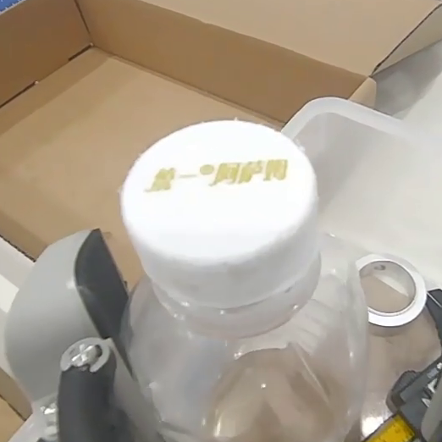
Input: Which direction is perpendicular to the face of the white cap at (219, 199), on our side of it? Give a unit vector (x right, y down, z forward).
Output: (-0.18, -0.56, -0.81)
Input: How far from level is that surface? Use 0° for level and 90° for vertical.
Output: 3 degrees
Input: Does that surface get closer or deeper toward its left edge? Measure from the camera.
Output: deeper
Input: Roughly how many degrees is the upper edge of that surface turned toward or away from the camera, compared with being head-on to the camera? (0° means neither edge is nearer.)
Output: away from the camera by 38 degrees
